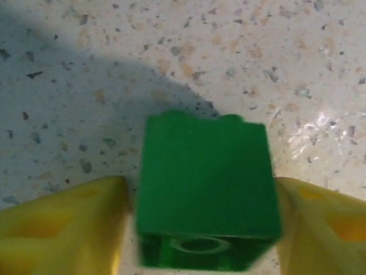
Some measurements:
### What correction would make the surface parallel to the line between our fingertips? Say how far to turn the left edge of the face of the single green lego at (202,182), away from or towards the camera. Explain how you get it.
Normal (right, down, forward): (0.07, -0.28, -0.96)
Line between the fingertips: (1.00, 0.01, -0.05)
Result: Turn it away from the camera by 7°

